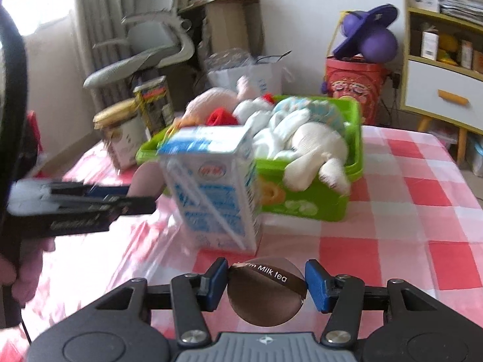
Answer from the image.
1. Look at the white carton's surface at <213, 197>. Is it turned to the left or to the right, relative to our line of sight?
Left.
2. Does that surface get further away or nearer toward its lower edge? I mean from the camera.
Further away.
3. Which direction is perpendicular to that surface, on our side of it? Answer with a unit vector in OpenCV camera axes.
x=-0.26, y=0.57, z=-0.78
